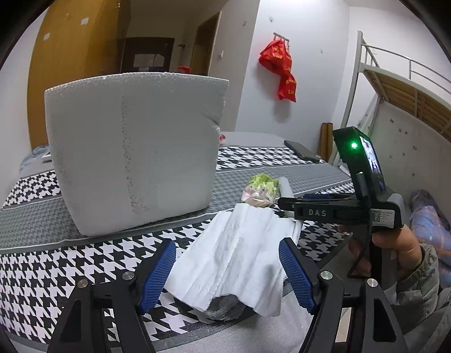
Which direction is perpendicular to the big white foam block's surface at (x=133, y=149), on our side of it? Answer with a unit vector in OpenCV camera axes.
[0.55, 0.47, -0.69]
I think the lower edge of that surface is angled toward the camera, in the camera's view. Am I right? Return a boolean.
False
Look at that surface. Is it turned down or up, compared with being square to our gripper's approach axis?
Down.
